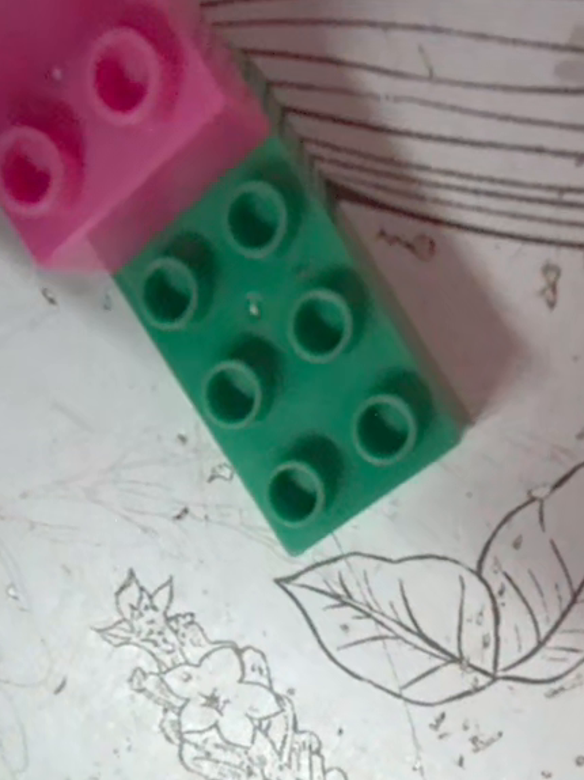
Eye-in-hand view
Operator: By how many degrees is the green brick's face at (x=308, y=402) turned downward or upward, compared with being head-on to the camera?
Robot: Down by 5°.
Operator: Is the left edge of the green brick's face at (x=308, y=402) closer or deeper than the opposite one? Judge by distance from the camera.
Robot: Deeper.
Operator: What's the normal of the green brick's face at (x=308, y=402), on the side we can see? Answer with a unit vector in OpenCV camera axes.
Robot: [-0.28, 0.07, -0.96]
